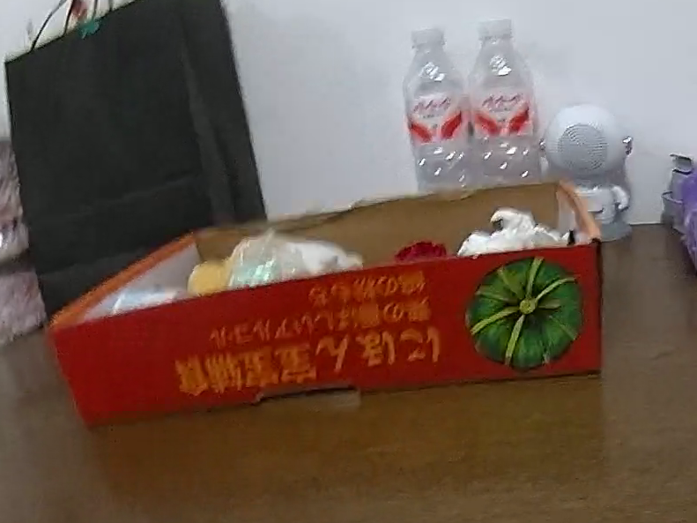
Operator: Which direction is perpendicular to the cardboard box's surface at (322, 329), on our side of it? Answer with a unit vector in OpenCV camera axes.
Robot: x=-0.21, y=0.30, z=-0.93
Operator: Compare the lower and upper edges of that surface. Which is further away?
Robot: Lower.
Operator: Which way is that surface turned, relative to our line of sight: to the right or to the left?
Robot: Left.
